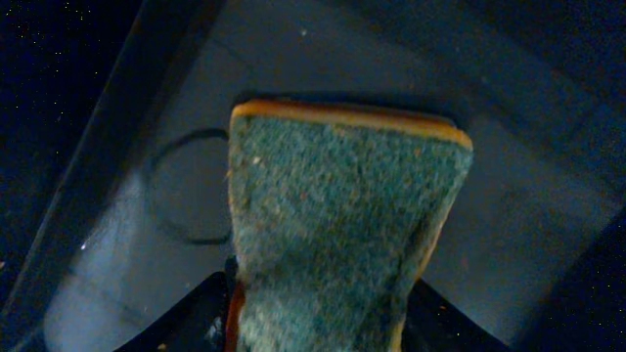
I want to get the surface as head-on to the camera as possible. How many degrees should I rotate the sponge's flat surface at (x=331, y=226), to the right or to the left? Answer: Turn it right by 1°
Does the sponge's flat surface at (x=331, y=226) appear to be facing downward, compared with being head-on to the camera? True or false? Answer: True
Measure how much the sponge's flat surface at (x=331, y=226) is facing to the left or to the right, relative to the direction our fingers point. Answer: Left by 4°
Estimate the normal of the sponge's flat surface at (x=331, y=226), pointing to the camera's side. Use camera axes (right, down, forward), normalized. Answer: [-0.07, 0.10, -0.99]
